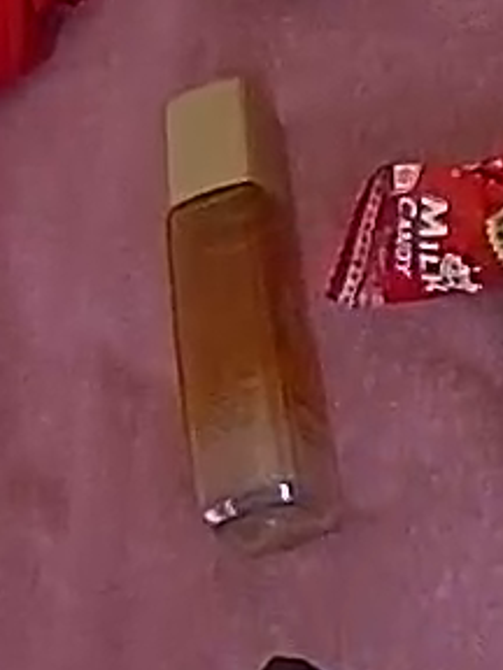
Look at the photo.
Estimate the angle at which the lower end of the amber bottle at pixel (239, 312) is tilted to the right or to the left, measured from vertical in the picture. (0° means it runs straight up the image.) To the right by 6°
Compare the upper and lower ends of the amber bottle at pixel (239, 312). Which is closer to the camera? The lower end
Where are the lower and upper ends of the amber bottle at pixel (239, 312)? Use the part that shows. (270, 545) and (220, 78)
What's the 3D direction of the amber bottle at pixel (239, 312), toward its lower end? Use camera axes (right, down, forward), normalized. (0.10, 0.88, -0.47)
